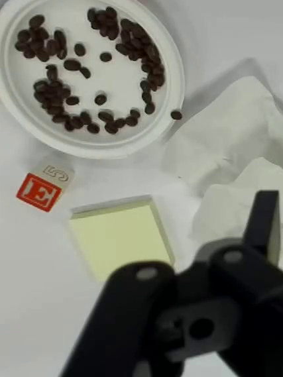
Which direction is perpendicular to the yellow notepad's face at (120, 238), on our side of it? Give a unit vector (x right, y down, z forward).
[-0.24, 0.51, -0.83]

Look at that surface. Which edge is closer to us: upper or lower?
The upper edge.

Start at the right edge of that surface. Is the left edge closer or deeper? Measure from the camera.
Deeper.

